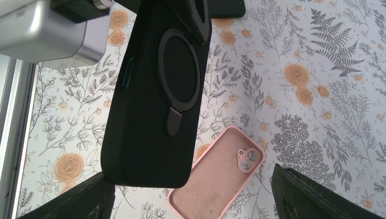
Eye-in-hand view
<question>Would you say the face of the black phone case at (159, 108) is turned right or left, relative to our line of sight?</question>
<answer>right</answer>
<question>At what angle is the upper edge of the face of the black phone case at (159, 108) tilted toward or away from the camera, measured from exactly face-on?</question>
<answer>1 deg toward the camera</answer>
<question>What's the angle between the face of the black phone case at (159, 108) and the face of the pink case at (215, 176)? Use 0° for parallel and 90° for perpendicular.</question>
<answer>57 deg</answer>
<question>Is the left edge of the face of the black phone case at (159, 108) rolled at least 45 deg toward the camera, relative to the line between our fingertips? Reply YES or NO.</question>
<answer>YES</answer>
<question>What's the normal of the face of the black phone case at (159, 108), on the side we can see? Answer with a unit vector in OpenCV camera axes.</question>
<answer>x=0.87, y=0.02, z=-0.50</answer>
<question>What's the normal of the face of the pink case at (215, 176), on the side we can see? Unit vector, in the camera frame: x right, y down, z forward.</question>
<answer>x=0.08, y=-0.27, z=-0.96</answer>
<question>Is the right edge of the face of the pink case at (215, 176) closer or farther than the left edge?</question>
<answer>farther</answer>
